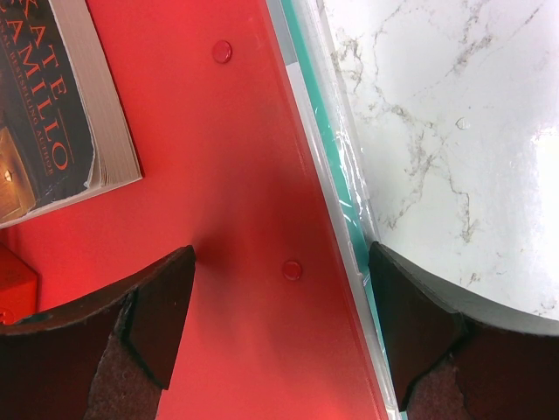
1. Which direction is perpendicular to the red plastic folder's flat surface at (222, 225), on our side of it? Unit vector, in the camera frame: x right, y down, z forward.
[-0.32, 0.19, -0.93]
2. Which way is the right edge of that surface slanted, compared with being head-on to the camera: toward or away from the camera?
toward the camera
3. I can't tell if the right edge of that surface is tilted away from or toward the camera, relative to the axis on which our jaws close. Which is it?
toward the camera
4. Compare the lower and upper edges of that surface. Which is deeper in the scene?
the lower edge
